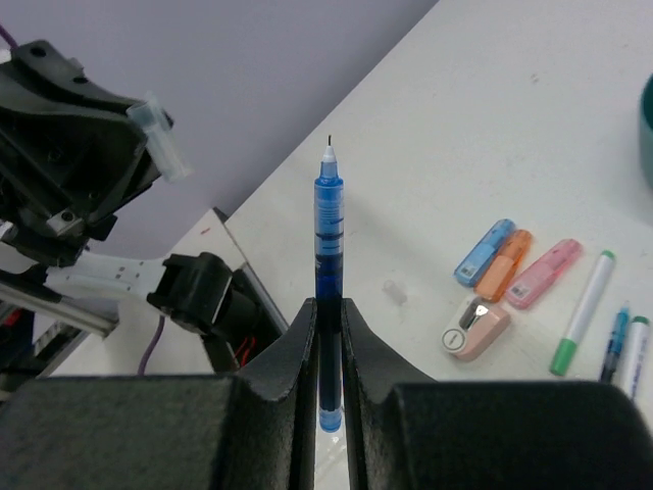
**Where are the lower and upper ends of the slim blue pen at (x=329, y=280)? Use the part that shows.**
(x=330, y=431) and (x=328, y=136)

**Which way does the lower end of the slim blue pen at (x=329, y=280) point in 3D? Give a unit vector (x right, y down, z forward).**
[0.01, 0.92, 0.38]

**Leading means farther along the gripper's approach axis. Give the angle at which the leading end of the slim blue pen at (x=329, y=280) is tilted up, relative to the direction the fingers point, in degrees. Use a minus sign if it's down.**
63

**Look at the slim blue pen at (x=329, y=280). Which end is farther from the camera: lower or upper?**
the lower end

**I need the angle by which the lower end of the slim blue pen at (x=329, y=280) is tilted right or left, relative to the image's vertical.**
0°

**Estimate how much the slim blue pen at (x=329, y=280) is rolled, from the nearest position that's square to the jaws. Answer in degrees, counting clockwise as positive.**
0

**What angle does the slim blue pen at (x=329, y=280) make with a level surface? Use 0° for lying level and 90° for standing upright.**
47°

